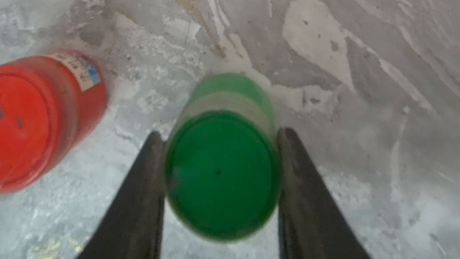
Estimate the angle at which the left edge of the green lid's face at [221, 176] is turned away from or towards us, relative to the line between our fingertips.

5 deg away from us

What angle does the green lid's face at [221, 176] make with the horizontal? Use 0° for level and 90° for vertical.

1 deg

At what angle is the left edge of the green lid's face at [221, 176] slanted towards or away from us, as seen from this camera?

6 deg away from us

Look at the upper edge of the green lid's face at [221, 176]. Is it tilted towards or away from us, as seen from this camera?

Towards us

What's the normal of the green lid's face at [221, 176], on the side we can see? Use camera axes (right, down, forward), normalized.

(-0.07, 0.29, -0.95)

